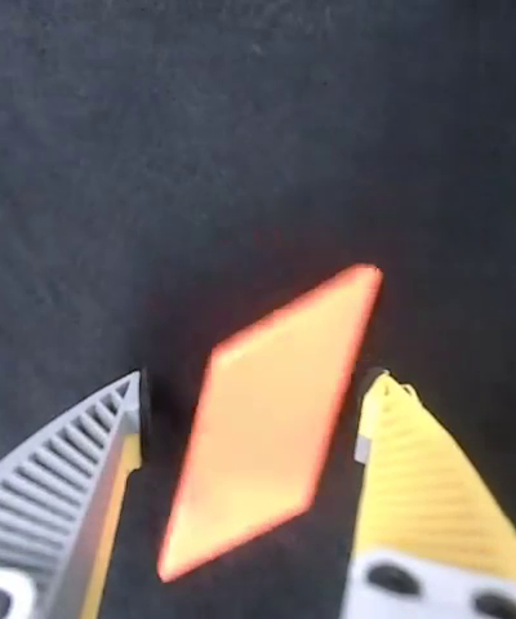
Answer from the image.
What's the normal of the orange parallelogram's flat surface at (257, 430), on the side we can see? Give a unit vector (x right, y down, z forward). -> [0.10, 0.20, -0.98]
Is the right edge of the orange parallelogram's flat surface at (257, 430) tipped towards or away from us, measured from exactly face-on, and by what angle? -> Away from us by 6 degrees
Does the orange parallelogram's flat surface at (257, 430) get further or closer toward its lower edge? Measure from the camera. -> Further
